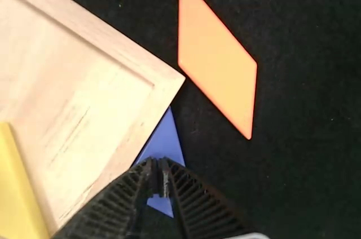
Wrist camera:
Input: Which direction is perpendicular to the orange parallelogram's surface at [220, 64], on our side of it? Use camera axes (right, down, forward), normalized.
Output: x=0.08, y=0.16, z=-0.98
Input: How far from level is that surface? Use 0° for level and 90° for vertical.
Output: 1°
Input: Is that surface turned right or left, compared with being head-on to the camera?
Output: Right
